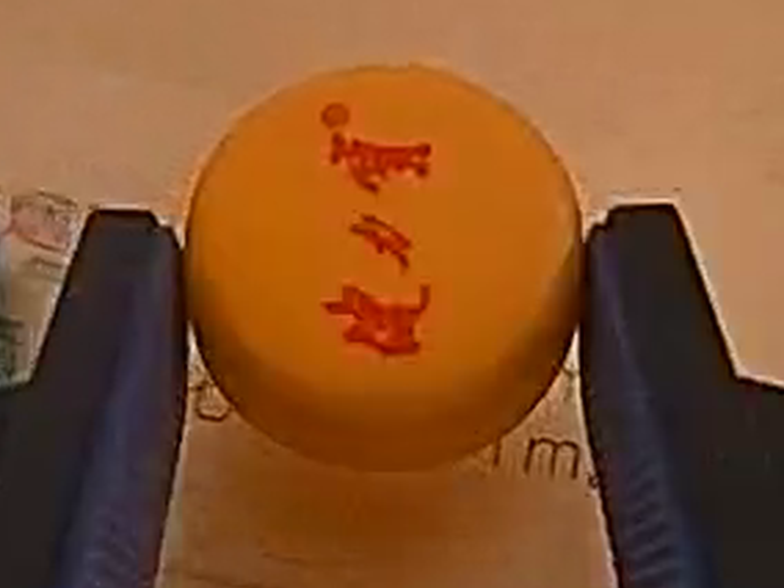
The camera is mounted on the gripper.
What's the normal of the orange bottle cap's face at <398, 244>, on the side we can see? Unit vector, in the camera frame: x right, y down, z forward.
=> x=0.04, y=-0.39, z=-0.92
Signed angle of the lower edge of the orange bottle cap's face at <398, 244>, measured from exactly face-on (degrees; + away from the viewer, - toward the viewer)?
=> -25
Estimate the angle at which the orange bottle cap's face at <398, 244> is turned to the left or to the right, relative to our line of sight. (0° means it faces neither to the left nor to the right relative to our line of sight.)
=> Right by 3 deg
